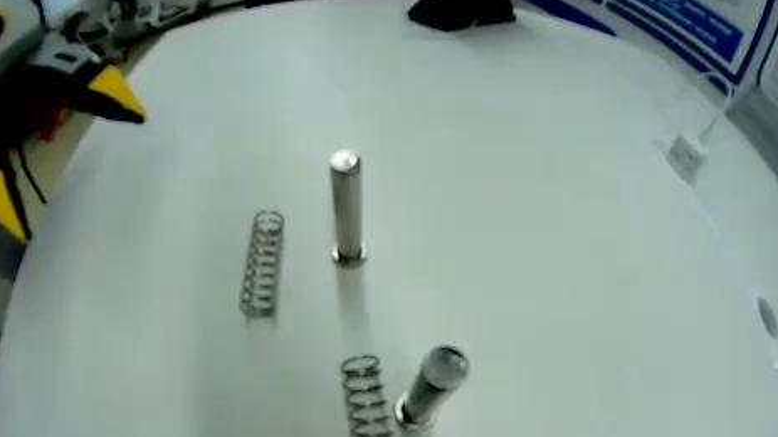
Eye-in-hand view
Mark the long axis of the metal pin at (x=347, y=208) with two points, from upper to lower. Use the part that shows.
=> (x=346, y=150) and (x=349, y=266)
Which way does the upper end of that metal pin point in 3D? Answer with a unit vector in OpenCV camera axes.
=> x=0.07, y=-0.68, z=-0.73
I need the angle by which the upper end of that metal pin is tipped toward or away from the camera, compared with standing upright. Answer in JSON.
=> {"direction": "none", "degrees": 0}
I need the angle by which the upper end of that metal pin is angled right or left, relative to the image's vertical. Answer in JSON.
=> {"direction": "left", "degrees": 1}
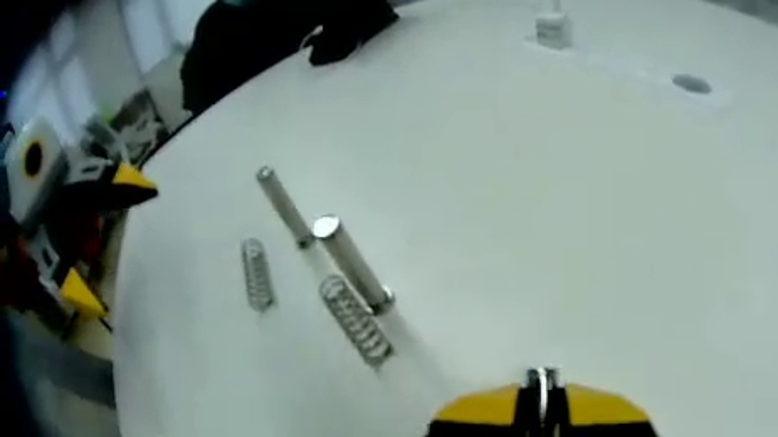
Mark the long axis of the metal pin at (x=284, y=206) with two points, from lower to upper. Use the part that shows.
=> (x=310, y=244) and (x=260, y=167)
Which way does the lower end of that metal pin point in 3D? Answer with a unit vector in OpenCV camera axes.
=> x=0.34, y=0.68, z=0.65
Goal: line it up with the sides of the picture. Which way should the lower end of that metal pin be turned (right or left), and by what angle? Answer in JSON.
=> {"turn": "left", "degrees": 33}
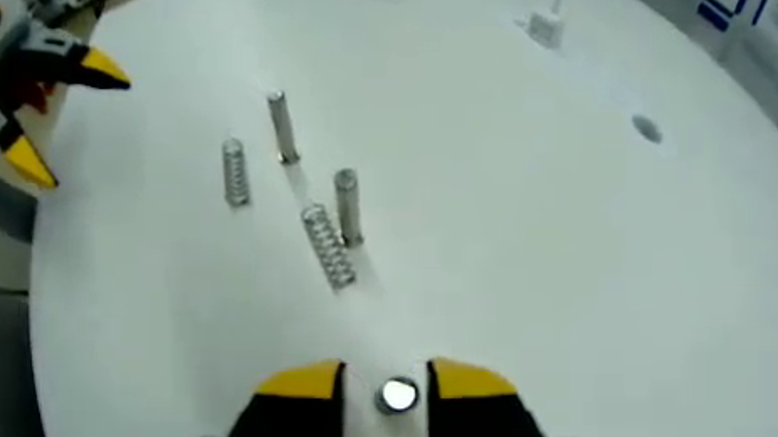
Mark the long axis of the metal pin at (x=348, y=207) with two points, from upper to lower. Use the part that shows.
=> (x=344, y=168) and (x=352, y=246)
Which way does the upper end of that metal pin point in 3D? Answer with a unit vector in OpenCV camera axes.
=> x=0.03, y=-0.55, z=-0.83
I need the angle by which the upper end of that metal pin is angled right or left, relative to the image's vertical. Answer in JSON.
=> {"direction": "left", "degrees": 6}
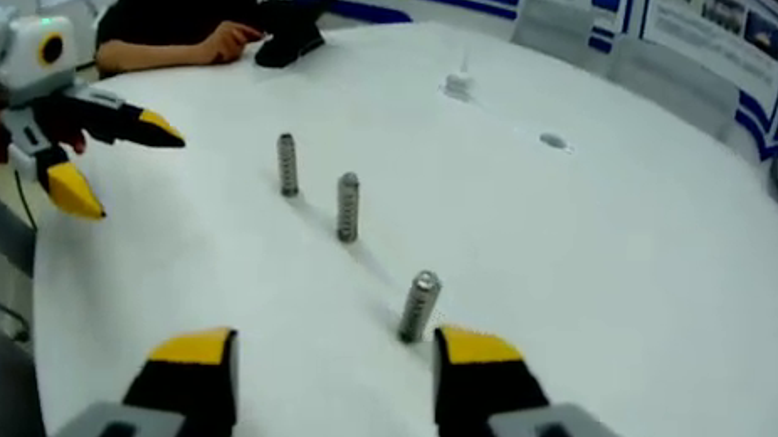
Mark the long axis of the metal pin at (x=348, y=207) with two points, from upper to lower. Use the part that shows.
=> (x=349, y=173) and (x=347, y=241)
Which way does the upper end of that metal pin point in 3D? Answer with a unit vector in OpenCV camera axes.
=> x=0.09, y=-0.76, z=-0.65
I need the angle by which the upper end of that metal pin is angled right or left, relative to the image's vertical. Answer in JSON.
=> {"direction": "right", "degrees": 2}
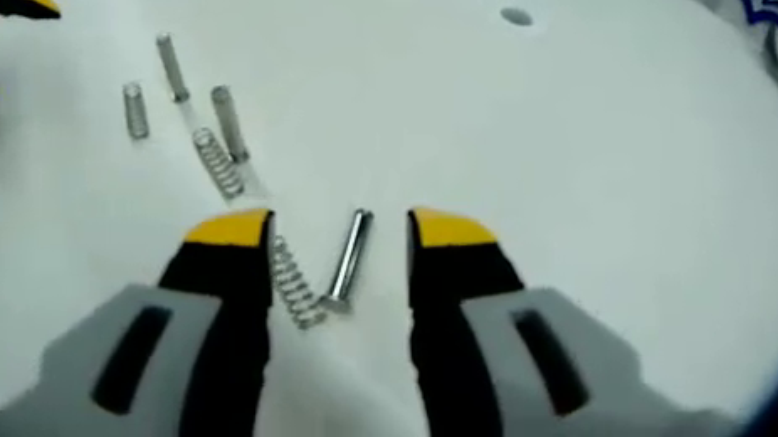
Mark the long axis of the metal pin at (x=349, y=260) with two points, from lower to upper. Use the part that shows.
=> (x=333, y=310) and (x=364, y=209)
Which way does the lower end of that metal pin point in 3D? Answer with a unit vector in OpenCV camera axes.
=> x=-0.16, y=0.81, z=-0.57
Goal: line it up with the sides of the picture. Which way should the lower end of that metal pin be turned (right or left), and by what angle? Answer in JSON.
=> {"turn": "right", "degrees": 17}
